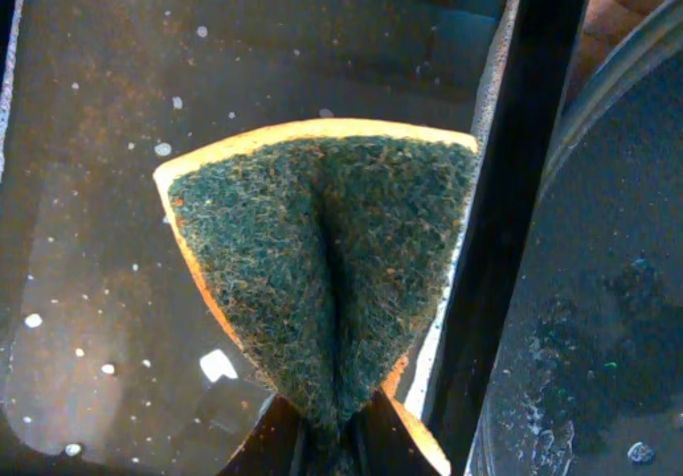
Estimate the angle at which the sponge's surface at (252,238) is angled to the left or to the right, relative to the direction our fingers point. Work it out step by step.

Normal (right, down, forward): x=0.00, y=0.01, z=-1.00
Fingers: x=-0.02, y=-0.44, z=0.90
Result: left by 2 degrees

